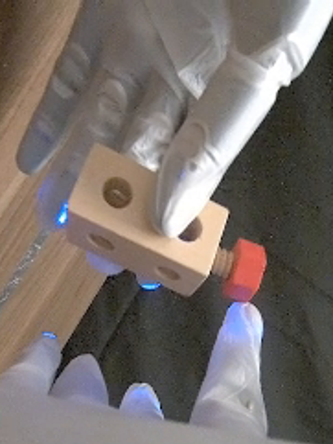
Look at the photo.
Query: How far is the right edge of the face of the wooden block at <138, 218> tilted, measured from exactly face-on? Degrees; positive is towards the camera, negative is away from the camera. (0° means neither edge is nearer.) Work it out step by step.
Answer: Normal (right, down, forward): [0.18, -0.38, -0.91]
Result: -7
